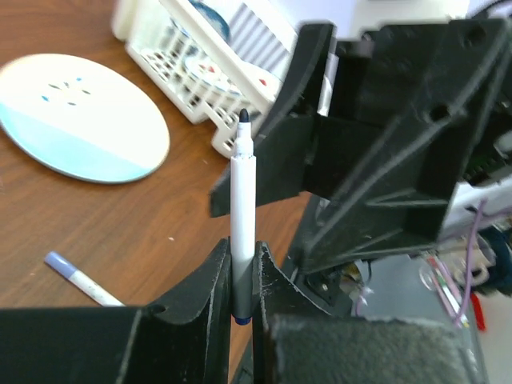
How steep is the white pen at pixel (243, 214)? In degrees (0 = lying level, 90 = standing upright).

39°

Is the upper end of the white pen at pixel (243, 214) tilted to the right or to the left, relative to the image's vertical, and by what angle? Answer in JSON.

{"direction": "right", "degrees": 1}

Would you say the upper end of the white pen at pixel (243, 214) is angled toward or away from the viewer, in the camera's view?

toward

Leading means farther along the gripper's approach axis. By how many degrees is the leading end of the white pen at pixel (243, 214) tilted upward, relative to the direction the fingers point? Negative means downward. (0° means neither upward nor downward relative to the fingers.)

56

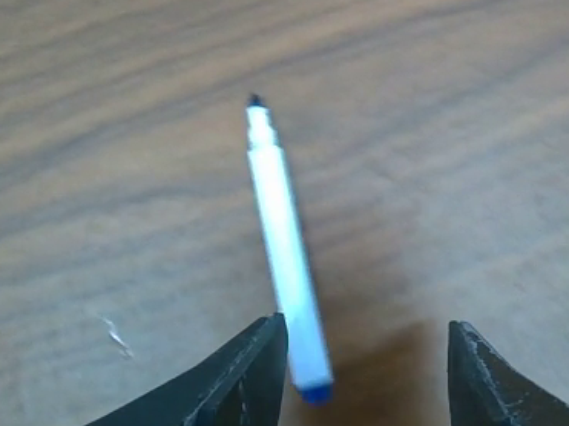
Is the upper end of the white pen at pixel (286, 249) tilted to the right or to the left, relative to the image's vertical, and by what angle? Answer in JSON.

{"direction": "left", "degrees": 12}

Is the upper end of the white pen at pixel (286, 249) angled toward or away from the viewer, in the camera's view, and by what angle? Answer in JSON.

{"direction": "away", "degrees": 8}

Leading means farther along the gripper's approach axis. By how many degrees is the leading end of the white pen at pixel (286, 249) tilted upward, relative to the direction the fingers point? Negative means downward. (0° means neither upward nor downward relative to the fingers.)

35

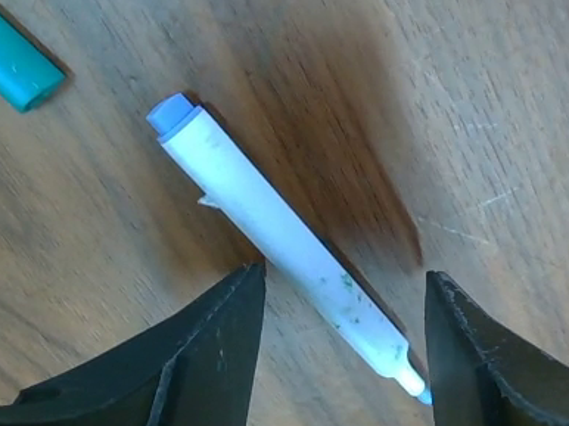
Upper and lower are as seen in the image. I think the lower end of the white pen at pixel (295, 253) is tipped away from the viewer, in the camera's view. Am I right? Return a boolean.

true

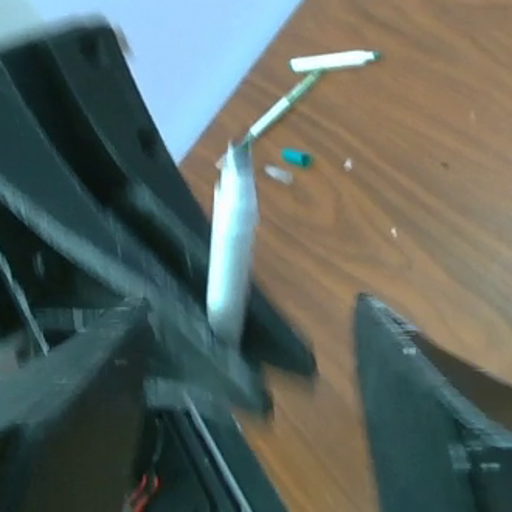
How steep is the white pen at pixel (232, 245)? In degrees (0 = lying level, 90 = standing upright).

40°

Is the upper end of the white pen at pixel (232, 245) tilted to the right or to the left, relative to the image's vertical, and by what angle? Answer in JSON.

{"direction": "right", "degrees": 3}

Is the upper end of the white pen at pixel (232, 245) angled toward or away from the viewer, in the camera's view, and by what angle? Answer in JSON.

{"direction": "toward", "degrees": 36}

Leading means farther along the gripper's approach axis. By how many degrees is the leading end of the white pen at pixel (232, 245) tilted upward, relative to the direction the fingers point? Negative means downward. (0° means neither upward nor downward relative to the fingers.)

73

